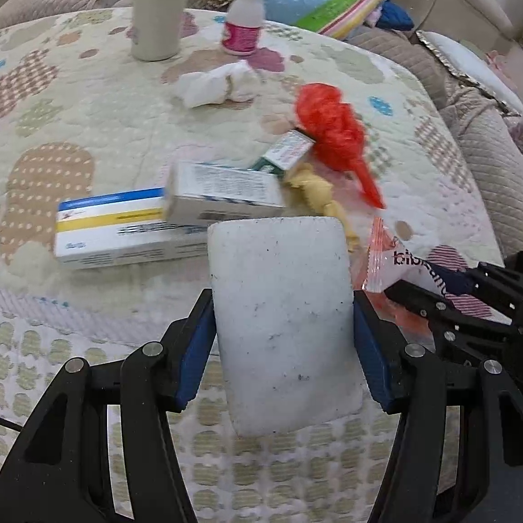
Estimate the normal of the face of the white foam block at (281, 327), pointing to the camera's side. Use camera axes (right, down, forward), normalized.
(0.11, -0.09, -0.99)
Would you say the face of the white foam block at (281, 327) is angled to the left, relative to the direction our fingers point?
no
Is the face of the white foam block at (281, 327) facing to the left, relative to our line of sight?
no
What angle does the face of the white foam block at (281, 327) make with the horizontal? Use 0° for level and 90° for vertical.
17 degrees
